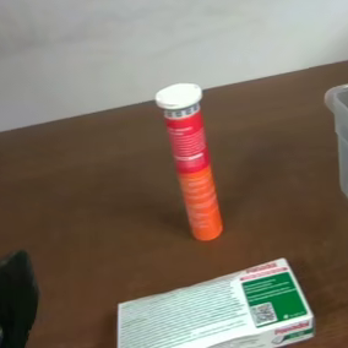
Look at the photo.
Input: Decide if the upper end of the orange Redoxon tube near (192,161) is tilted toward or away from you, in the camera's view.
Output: Toward me
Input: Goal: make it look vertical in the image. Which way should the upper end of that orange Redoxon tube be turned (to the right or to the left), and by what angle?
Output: Turn it 12° to the right
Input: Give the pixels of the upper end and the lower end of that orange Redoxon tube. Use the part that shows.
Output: (176,84) and (208,240)
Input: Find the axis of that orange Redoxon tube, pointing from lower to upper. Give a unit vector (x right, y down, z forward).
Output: (-0.20, -0.77, -0.60)
